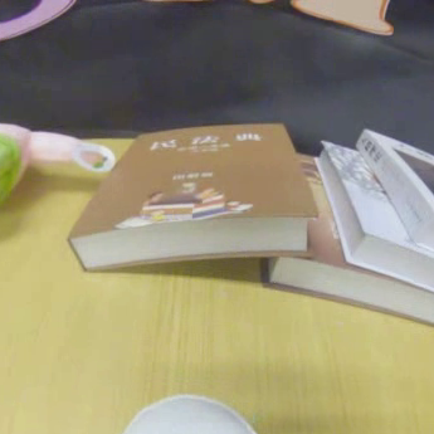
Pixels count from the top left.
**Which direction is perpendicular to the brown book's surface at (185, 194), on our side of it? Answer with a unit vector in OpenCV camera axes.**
(-0.13, -0.84, -0.53)

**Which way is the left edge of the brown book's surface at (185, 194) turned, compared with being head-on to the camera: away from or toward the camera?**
away

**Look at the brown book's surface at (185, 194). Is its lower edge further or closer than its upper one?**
closer

